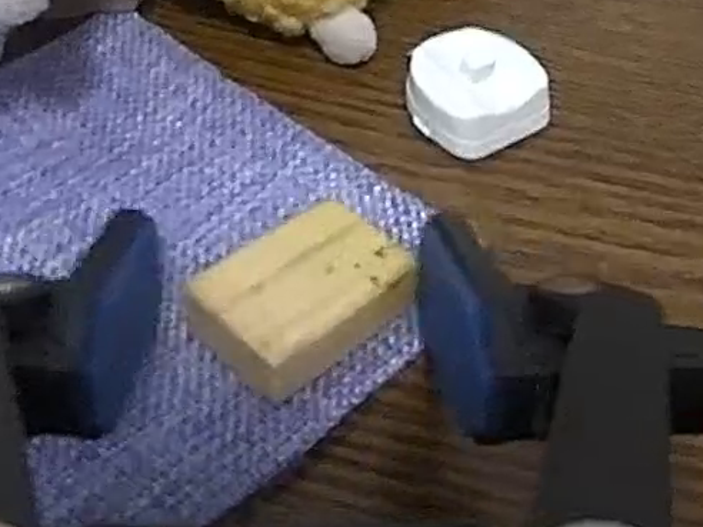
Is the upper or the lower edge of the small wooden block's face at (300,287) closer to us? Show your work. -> Normal (right, down, forward): [0.04, -0.66, -0.75]
Result: Lower
